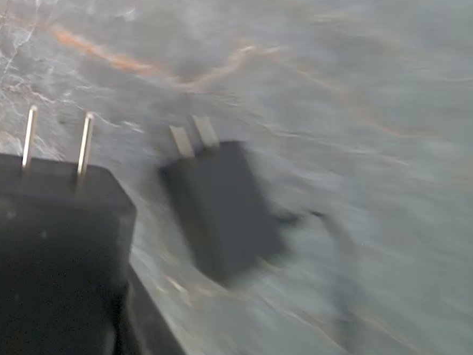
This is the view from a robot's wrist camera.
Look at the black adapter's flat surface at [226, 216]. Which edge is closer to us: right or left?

left

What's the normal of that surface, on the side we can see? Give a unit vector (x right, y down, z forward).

(0.55, 0.01, -0.84)

